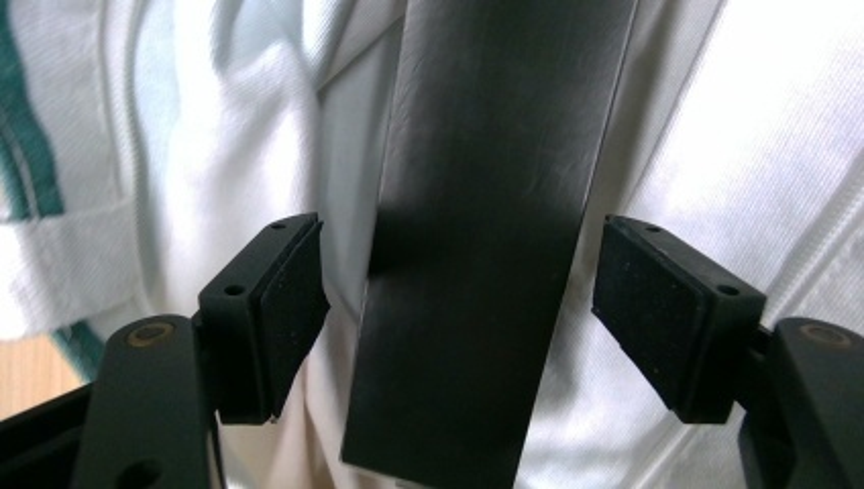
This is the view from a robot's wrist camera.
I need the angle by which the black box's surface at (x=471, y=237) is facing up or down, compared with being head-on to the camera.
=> down by 13 deg
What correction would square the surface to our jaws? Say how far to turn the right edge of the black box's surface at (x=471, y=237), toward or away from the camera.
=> turn it away from the camera by 9 deg
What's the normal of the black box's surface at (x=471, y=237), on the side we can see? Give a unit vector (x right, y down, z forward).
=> x=-0.15, y=0.23, z=-0.96
